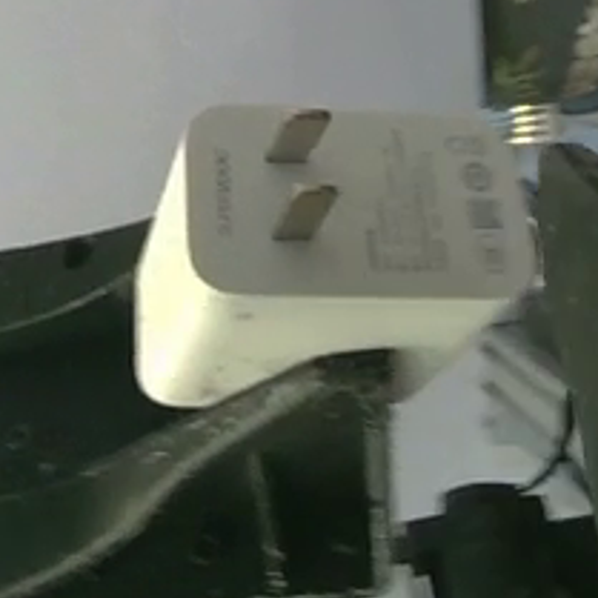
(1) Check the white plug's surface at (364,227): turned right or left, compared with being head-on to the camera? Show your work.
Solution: Normal (right, down, forward): [0.16, -0.35, -0.92]
Result: Right
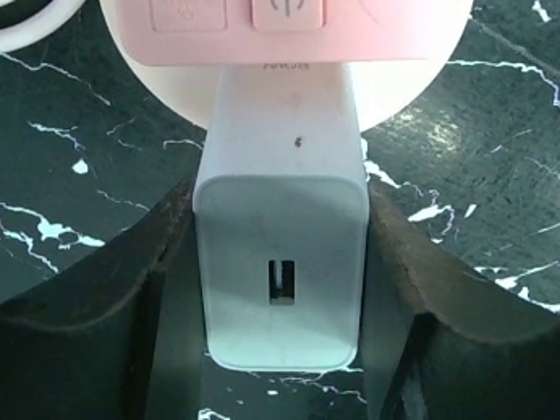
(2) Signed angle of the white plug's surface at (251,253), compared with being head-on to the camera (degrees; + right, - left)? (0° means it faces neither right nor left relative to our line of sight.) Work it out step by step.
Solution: Normal (right, down, forward): [-0.05, 0.52, -0.85]
Result: -6
